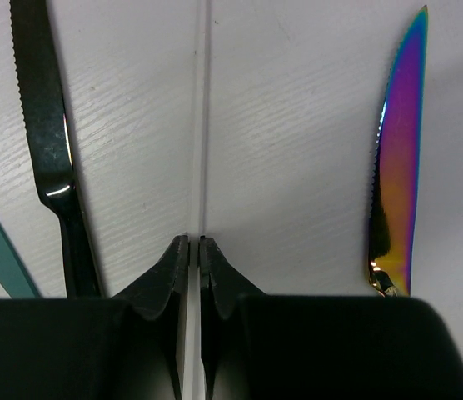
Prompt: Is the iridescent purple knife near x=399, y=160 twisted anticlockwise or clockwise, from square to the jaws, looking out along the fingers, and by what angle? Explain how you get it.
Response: Ends: upper x=414, y=8; lower x=385, y=295
Axis, lower to upper (right, down, forward): [0.03, -0.99, -0.14]
Fingers: [-0.07, -0.76, 0.65]
Result: 2 deg clockwise

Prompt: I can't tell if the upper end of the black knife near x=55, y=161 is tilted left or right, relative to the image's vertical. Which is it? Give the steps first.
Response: Ends: upper x=19, y=0; lower x=87, y=300
Result: left

